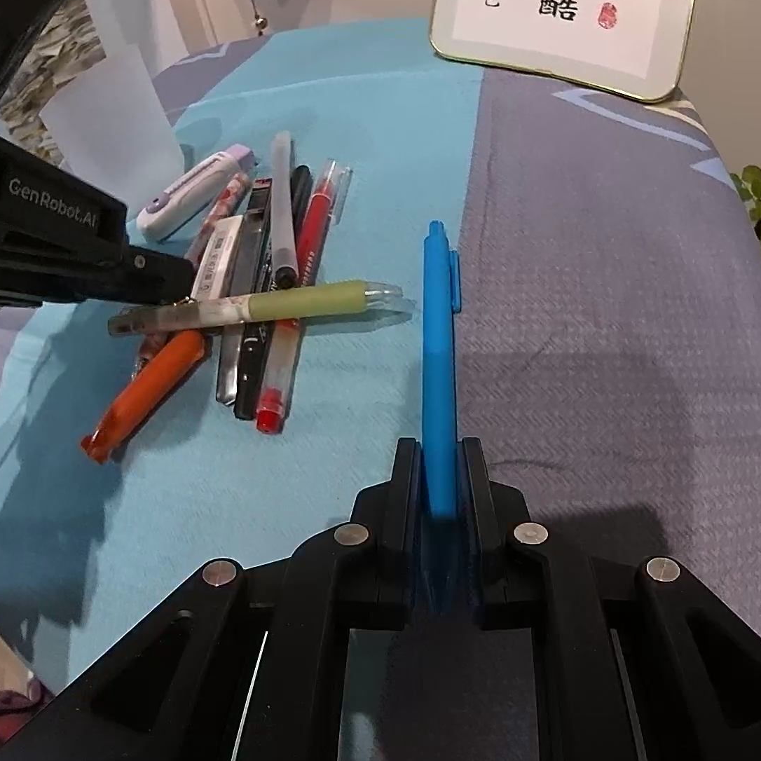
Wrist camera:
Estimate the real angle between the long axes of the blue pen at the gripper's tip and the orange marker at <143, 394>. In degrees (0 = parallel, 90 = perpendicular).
33 deg.
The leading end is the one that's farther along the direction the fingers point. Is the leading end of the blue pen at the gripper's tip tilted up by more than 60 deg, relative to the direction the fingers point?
No.
